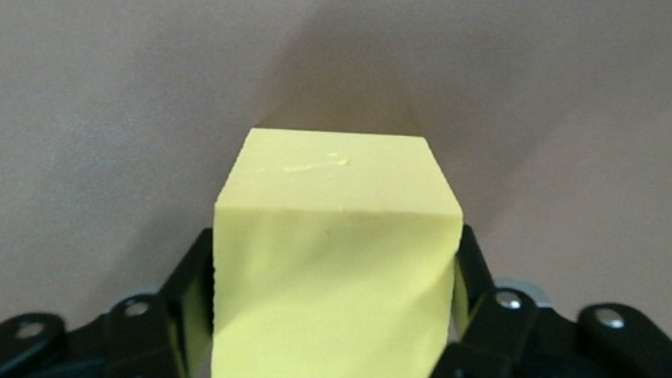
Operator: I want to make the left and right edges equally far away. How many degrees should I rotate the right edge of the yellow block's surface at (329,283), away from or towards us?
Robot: turn it 2° towards us
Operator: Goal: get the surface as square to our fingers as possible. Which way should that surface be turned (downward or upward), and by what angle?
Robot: turn it 1° up
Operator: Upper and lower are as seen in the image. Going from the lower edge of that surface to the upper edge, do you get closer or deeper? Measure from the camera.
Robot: closer
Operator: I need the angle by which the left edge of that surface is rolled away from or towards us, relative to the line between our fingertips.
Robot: 5° towards
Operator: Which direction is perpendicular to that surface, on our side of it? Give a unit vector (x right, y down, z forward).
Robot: x=0.03, y=0.37, z=-0.93
